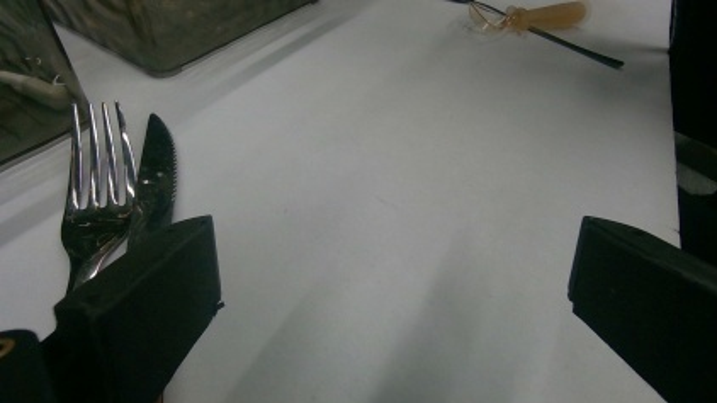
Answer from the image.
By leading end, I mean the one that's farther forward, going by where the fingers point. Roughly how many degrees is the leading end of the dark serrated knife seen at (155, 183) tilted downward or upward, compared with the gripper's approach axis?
Upward by 36°
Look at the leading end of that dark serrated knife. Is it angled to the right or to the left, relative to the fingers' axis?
To the left
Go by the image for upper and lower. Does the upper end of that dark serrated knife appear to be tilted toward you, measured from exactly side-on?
No
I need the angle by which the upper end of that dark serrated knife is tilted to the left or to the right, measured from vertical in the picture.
To the right by 7°
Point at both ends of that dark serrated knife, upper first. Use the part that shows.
(163, 116) and (148, 250)
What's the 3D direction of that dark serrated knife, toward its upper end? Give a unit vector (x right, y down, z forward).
x=-0.23, y=-0.78, z=0.58
